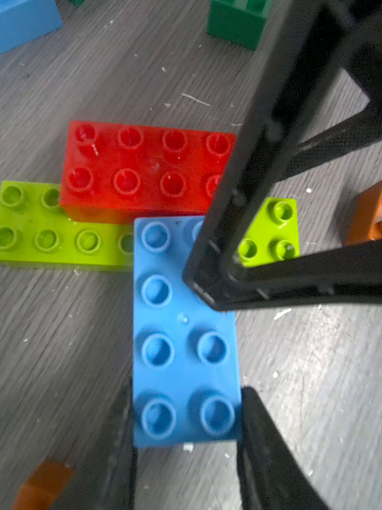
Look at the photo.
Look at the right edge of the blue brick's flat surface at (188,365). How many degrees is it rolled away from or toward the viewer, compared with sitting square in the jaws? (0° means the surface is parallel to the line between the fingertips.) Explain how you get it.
Normal (right, down, forward): (0.07, -0.28, -0.96)
Line between the fingertips: (1.00, -0.01, 0.03)
Result: Away by 3°.
